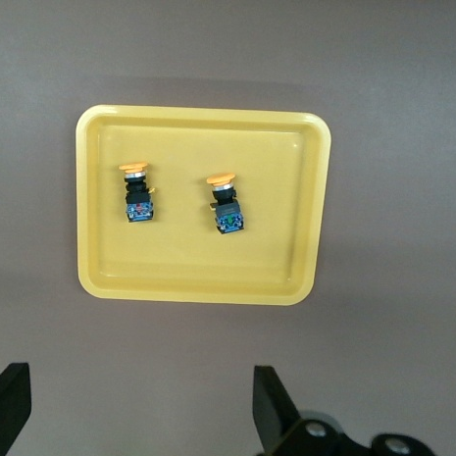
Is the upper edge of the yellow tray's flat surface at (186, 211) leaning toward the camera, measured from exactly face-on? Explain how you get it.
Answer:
Normal (right, down, forward): [0.13, 0.20, -0.97]
Result: yes
